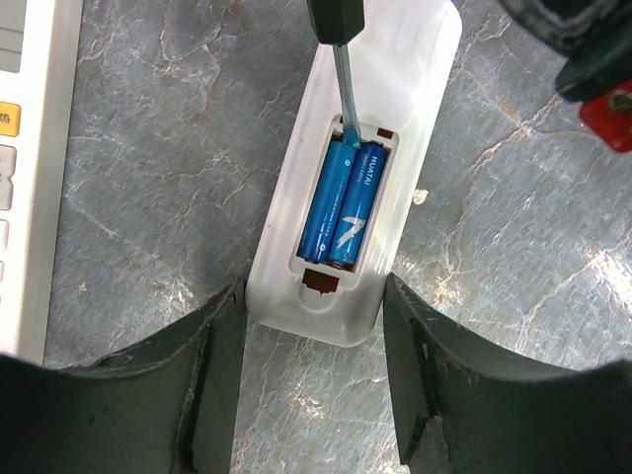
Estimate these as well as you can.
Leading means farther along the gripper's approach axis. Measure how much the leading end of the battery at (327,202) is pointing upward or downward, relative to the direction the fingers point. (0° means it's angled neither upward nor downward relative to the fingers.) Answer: 43° up
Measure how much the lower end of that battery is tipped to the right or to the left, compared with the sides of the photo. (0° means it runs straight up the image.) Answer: 16° left
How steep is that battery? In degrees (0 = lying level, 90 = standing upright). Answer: 0°
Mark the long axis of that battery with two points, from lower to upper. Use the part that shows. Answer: (310,261) and (344,142)
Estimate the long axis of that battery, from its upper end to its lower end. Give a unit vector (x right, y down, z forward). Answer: (-0.27, 0.96, 0.04)
